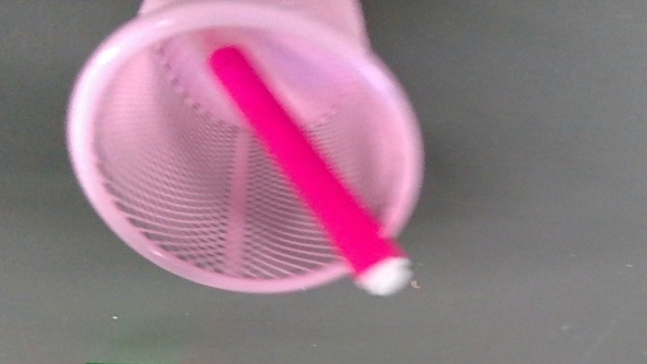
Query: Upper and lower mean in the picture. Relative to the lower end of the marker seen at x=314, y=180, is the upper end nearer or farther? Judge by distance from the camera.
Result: farther
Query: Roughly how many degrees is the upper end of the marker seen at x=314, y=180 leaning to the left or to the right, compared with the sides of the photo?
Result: 37° left
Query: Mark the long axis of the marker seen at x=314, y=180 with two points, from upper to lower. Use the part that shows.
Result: x=217, y=50 and x=396, y=291
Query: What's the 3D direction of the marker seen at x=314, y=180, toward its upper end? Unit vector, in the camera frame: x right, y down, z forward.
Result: x=-0.47, y=-0.63, z=0.62
